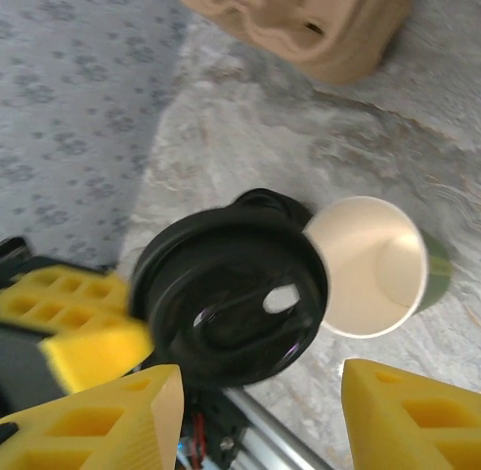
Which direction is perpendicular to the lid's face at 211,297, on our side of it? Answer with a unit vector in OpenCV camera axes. [0.17, 0.35, -0.92]
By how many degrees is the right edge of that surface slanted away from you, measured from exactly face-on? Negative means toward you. 7
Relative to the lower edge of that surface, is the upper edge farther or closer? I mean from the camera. closer
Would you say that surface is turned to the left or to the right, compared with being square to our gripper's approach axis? right
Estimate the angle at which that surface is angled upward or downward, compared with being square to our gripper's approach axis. up by 4 deg
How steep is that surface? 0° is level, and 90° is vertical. 59 deg
